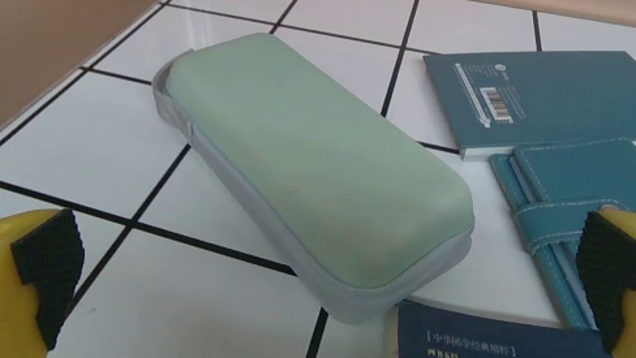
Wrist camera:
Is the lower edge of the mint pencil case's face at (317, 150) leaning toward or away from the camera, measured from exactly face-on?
toward the camera
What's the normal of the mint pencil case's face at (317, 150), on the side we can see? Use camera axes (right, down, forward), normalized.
[0.08, -0.69, -0.72]
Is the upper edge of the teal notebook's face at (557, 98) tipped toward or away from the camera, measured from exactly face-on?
away from the camera
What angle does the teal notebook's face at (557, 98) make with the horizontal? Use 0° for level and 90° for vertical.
1°
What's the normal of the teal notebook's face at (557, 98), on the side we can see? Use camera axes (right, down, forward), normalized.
[0.02, -0.69, -0.72]
